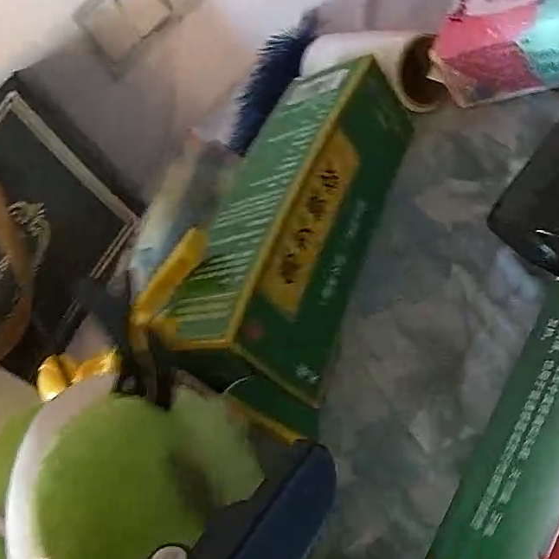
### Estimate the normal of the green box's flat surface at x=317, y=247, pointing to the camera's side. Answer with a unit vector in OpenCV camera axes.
(0.65, -0.09, -0.75)

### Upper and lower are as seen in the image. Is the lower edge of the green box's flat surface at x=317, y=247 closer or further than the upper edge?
closer

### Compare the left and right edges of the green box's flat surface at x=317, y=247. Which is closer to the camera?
the left edge

